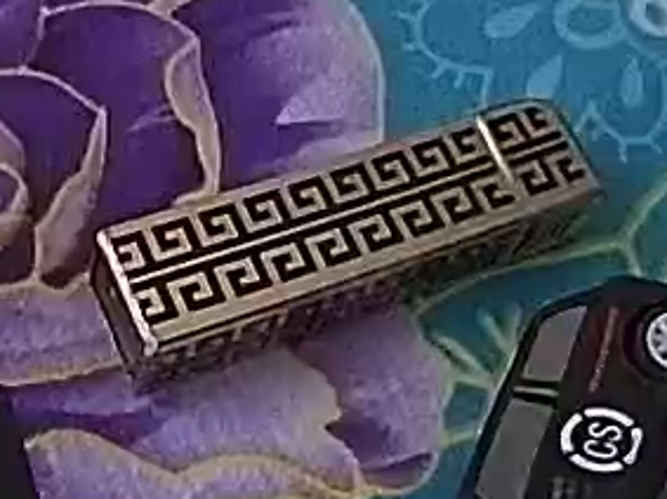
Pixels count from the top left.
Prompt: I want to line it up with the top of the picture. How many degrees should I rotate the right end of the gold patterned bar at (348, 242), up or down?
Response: Turn it down by 19 degrees

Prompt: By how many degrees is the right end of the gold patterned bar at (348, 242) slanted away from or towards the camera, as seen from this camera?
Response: Away by 27 degrees

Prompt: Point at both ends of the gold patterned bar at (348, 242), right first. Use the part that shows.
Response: (588, 154) and (104, 322)

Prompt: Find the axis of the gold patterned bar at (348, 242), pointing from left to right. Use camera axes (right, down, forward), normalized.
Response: (0.86, -0.28, 0.43)

